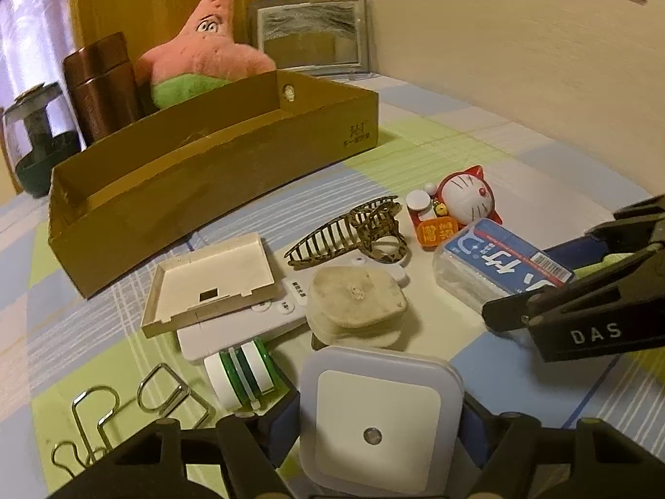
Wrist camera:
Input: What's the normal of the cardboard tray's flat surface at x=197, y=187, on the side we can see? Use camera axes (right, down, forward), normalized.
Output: x=0.64, y=0.48, z=-0.61
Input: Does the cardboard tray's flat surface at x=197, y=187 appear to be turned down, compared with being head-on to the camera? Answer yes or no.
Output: Yes
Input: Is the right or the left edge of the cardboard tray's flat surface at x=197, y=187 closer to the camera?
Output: Left
